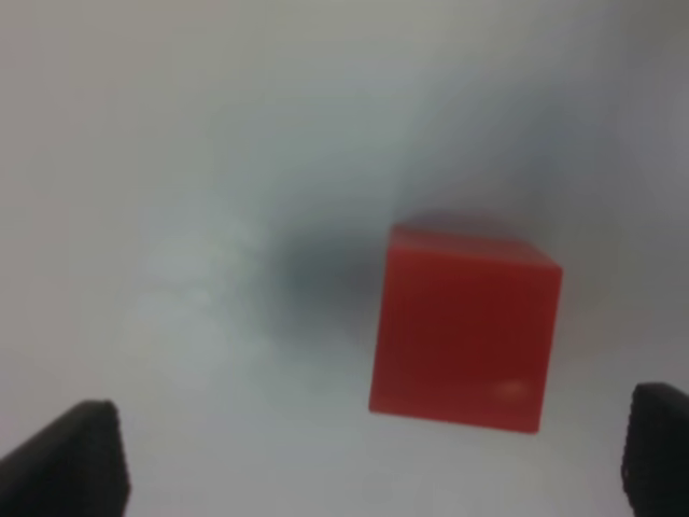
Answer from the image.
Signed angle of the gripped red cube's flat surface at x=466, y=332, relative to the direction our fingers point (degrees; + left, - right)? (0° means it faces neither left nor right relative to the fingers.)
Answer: 8
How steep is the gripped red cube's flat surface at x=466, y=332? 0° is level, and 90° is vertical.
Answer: 3 degrees
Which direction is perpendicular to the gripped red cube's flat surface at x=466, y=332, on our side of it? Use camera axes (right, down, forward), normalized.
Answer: (-0.11, 0.05, -0.99)
